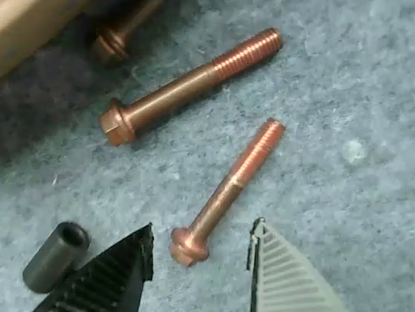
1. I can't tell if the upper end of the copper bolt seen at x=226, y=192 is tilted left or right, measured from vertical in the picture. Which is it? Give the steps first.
Ends: upper x=278, y=120; lower x=177, y=261
Result: right
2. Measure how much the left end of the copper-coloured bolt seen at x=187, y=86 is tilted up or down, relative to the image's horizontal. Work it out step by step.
Ends: left x=104, y=133; right x=280, y=35
Result: down by 29°
